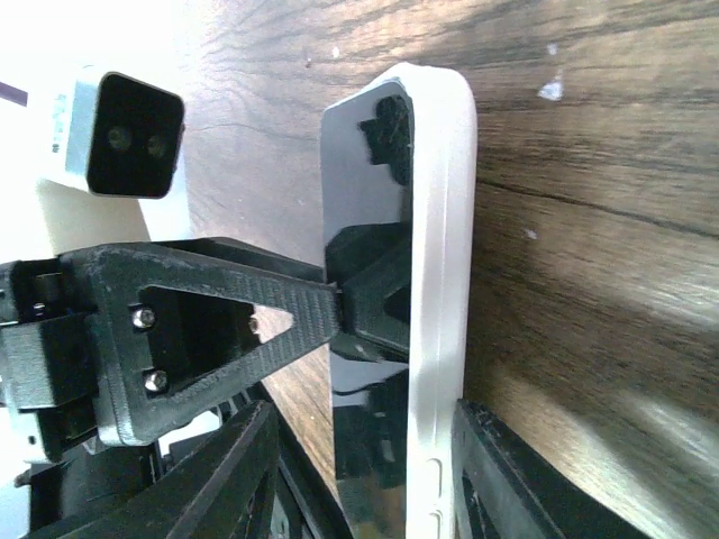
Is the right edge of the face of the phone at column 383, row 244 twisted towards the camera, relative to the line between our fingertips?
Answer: yes
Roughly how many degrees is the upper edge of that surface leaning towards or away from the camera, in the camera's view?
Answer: 7° towards the camera
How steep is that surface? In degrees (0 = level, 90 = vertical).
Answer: 6°
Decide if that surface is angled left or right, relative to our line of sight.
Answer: left
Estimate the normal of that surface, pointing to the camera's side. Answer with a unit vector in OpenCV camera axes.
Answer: x=-0.92, y=0.08, z=-0.39
